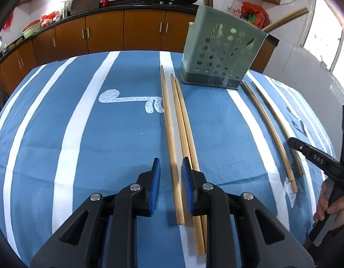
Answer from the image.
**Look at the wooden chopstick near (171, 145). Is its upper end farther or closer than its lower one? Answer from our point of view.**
farther

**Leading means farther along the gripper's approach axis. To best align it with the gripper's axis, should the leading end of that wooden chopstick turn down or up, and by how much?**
turn it 38 degrees down

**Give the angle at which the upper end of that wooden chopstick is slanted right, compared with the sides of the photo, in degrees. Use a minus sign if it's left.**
-7

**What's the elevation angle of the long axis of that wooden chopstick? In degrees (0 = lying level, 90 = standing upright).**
0 degrees

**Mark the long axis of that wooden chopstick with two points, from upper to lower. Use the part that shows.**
(161, 65) and (181, 224)

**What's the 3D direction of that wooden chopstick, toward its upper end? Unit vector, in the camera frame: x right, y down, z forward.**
x=-0.11, y=-0.82, z=0.56

